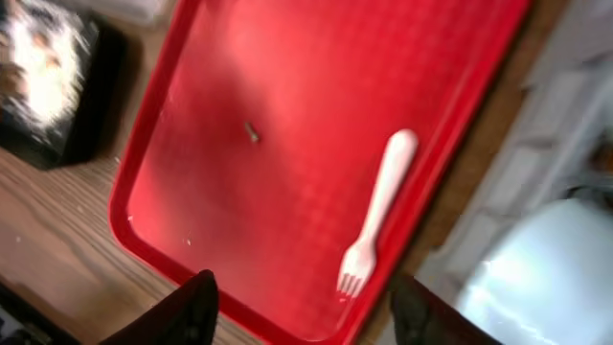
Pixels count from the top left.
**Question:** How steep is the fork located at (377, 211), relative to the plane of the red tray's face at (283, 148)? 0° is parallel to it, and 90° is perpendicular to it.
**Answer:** 1°

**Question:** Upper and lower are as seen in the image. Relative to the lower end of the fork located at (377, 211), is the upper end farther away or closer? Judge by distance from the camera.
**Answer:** closer

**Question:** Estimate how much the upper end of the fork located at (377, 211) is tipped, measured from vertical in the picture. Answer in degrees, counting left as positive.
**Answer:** -20

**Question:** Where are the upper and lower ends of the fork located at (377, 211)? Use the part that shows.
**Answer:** (407, 129) and (346, 295)

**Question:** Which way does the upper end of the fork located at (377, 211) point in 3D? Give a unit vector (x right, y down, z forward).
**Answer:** (0.32, -0.94, -0.09)

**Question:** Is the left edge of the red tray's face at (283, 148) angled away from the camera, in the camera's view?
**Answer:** yes

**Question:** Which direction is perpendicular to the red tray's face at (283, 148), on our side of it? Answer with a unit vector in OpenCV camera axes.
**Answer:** (-0.27, 0.02, -0.96)

